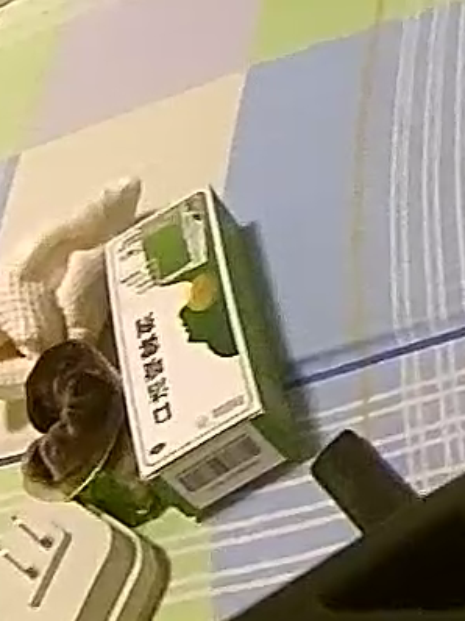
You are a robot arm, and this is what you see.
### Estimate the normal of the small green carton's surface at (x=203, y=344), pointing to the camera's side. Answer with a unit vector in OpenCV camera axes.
x=-0.48, y=-0.55, z=-0.68

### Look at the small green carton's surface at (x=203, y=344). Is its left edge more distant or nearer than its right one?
more distant

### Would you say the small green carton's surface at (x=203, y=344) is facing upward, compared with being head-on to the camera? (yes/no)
yes

